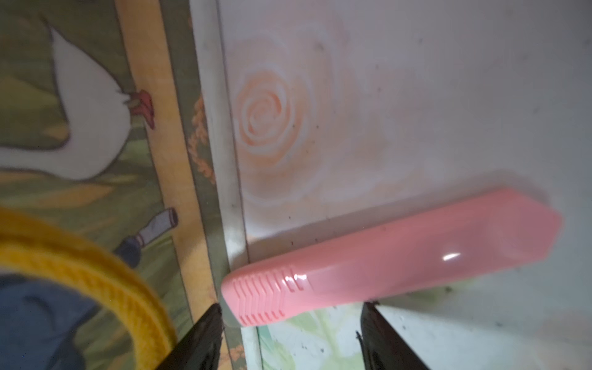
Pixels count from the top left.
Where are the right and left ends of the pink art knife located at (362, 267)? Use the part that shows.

(560, 216) and (222, 304)

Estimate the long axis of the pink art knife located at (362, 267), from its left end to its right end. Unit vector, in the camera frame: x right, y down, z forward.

x=0.85, y=-0.39, z=-0.37

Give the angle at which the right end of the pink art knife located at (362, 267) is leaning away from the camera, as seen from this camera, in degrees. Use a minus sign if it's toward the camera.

-19

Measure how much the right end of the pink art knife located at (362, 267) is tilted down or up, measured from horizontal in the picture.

15 degrees up

